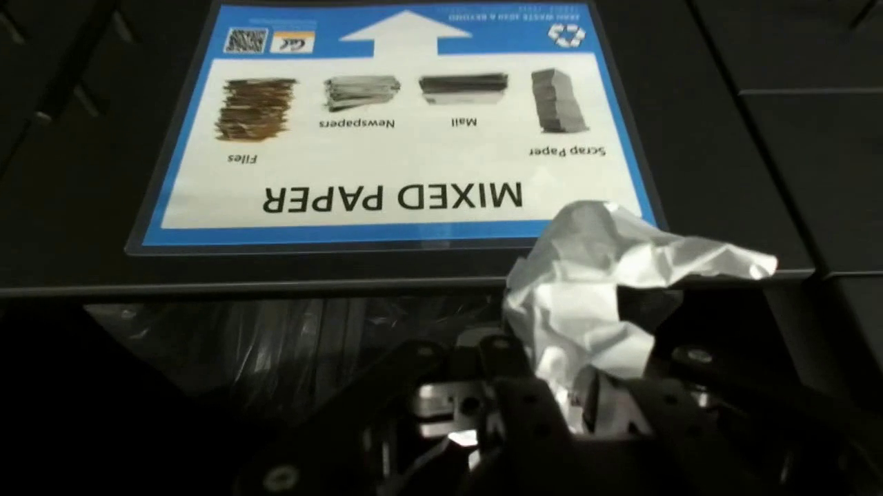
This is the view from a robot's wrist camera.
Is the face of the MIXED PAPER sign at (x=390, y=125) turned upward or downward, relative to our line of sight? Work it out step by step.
Normal (right, down, forward): [0.01, -0.54, -0.84]
Result: upward
